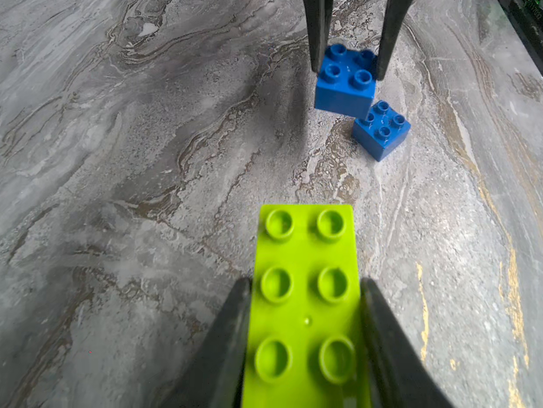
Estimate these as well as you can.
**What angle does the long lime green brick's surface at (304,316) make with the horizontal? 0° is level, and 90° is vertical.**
2°

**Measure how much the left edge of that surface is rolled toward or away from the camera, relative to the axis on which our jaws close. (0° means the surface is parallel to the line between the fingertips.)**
0°

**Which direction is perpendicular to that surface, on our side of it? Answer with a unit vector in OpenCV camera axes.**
x=-0.11, y=-0.42, z=-0.90

